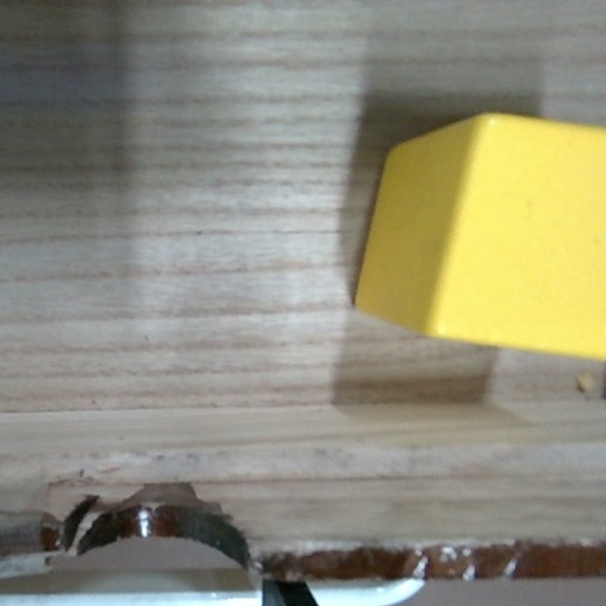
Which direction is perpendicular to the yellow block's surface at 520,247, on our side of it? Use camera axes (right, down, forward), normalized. [0.25, 0.04, -0.97]
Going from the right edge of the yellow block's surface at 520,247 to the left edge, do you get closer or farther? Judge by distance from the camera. closer
